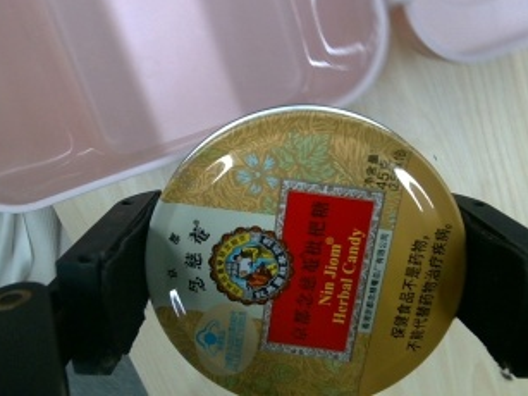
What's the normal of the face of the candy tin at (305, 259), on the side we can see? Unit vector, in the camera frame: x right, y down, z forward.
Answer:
x=-0.05, y=0.18, z=-0.98
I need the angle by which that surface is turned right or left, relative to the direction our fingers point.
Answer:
Left by 4°.
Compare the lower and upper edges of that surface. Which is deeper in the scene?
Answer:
The lower edge.
